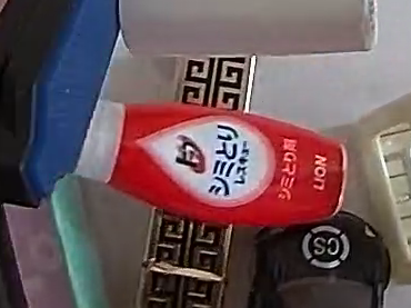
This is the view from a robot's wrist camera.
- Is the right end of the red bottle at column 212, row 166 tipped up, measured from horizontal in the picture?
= Nope
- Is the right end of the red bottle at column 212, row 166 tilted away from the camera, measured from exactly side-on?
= Yep
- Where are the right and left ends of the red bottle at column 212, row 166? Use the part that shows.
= column 342, row 187 and column 84, row 134
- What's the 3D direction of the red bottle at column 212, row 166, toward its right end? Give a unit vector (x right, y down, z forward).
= (0.96, 0.21, 0.20)
